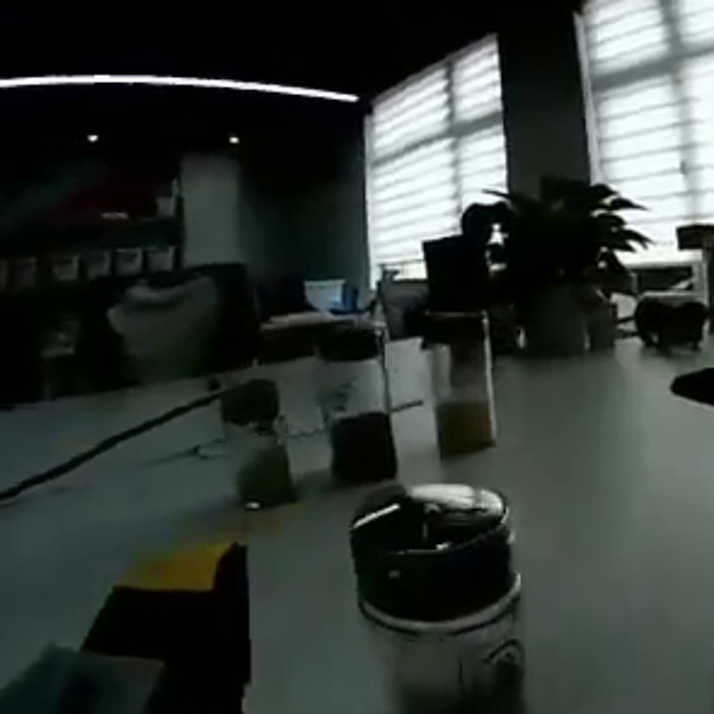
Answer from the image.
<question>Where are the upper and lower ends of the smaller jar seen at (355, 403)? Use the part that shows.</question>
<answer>(344, 324) and (369, 482)</answer>
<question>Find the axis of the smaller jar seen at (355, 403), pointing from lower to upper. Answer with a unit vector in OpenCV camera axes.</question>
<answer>x=-0.13, y=-0.98, z=-0.14</answer>
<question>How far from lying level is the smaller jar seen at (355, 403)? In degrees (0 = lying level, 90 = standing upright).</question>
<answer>88°</answer>
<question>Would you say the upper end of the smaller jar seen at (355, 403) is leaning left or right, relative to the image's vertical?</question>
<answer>left</answer>
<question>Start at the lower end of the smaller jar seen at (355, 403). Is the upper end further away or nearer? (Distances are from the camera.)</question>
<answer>nearer</answer>
